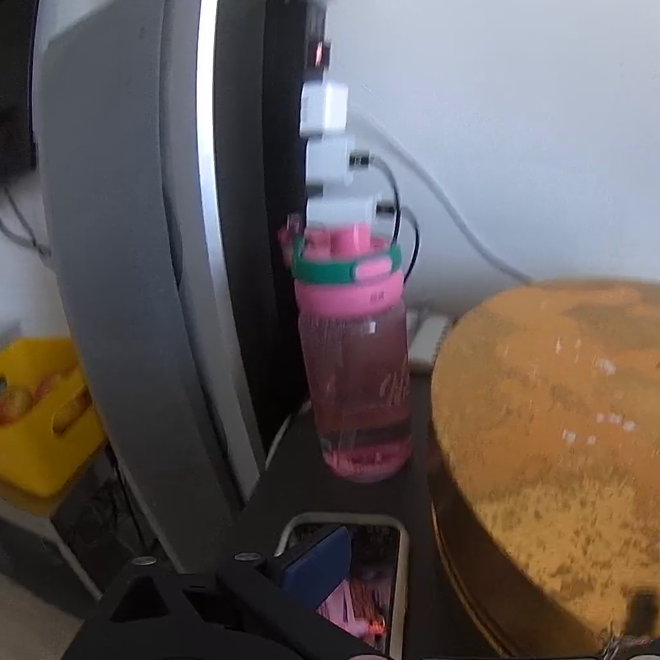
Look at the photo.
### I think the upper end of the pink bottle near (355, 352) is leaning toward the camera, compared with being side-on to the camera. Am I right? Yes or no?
yes

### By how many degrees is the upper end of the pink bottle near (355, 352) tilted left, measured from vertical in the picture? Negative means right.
5

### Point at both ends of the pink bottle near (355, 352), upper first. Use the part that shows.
(347, 222) and (371, 481)

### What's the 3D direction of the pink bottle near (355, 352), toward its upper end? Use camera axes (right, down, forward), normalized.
x=-0.11, y=-0.92, z=-0.38

